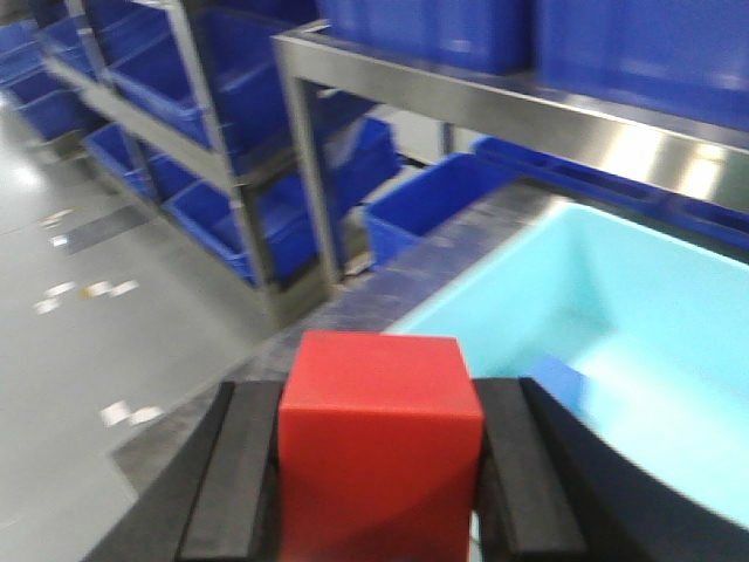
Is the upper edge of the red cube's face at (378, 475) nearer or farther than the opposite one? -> nearer
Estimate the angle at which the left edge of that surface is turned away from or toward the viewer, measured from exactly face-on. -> toward by 3°
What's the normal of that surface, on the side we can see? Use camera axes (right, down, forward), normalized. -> [0.04, 0.38, -0.92]
